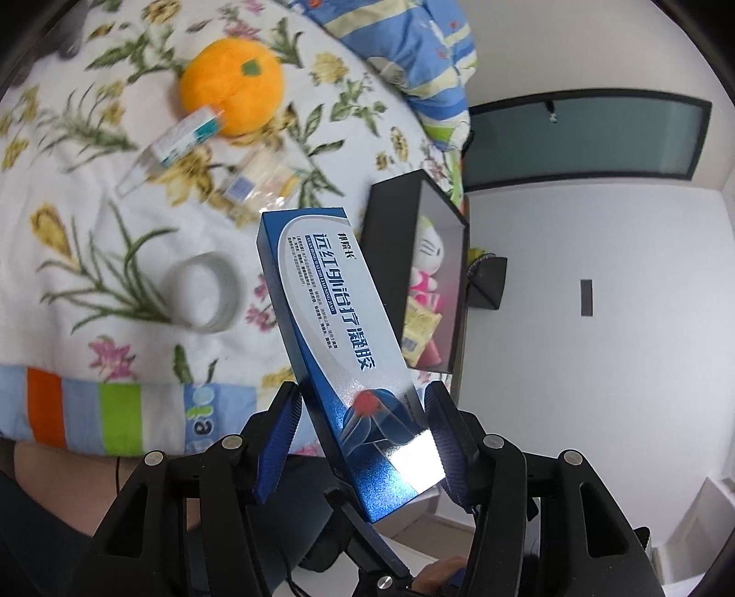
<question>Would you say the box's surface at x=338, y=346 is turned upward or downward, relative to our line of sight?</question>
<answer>up</answer>
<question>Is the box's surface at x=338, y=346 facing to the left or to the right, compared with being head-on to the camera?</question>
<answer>right</answer>
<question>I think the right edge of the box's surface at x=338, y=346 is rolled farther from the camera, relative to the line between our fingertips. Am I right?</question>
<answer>yes</answer>
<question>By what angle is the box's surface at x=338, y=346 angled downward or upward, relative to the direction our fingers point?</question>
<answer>up by 35 degrees</answer>
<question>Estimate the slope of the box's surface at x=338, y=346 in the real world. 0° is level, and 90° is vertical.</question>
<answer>34 degrees</answer>
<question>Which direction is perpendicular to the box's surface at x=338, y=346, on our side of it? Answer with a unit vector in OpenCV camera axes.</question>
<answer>(0.34, -0.37, -0.87)</answer>
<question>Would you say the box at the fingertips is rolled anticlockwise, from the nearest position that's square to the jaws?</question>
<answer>yes</answer>
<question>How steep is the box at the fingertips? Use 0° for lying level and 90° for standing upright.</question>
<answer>23 degrees</answer>
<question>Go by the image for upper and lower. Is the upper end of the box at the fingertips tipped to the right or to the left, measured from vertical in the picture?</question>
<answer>left</answer>
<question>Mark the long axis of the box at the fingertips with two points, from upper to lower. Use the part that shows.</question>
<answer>x=297, y=201 and x=404, y=510</answer>
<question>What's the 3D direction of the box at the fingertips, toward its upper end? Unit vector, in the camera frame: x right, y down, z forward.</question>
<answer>(-0.33, -0.91, 0.24)</answer>
